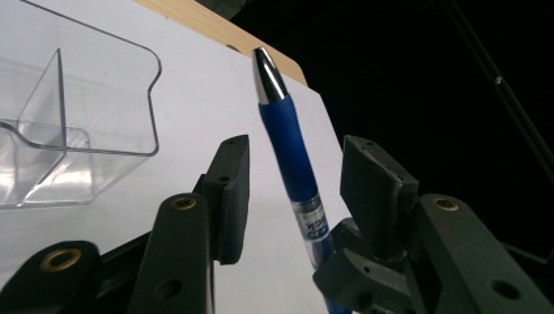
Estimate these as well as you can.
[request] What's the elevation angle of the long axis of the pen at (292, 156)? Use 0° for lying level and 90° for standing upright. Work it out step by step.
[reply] Ends: upper (258, 47); lower (325, 266)
Axis, lower to upper (right, down, forward): (-0.28, -0.86, -0.42)
Up: (0.75, -0.38, -0.53)
Result: 20°
